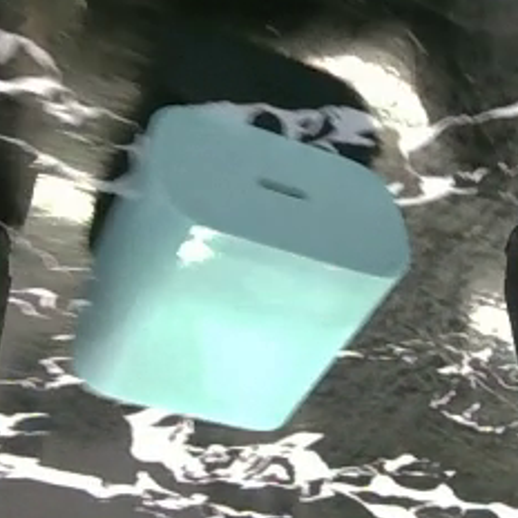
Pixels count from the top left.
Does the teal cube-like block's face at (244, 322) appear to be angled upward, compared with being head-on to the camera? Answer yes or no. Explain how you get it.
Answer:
Normal (right, down, forward): [0.05, 0.69, -0.72]
Result: no
